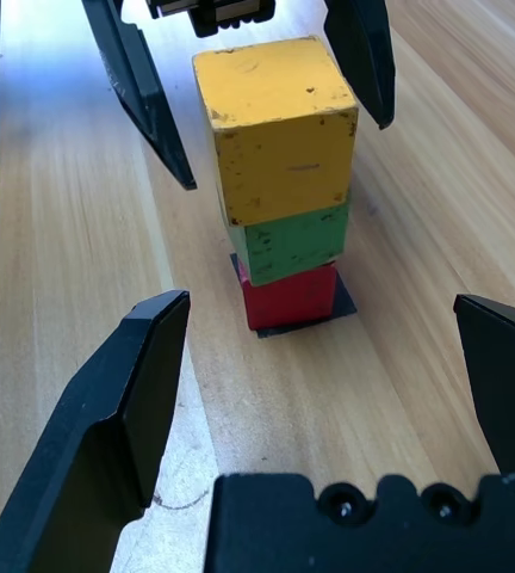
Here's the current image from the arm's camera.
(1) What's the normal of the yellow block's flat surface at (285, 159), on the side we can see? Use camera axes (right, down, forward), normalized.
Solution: x=0.25, y=0.77, z=-0.58
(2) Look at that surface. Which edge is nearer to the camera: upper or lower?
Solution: upper
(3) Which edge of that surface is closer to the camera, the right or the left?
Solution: left
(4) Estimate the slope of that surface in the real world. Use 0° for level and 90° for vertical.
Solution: 90 degrees
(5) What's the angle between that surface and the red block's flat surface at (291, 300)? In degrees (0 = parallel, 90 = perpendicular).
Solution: 5 degrees
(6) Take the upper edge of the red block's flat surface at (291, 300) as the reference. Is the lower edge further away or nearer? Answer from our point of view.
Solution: further away
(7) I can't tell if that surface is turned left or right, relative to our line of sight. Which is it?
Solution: right
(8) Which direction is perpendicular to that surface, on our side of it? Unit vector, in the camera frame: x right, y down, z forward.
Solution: x=0.16, y=0.78, z=-0.60
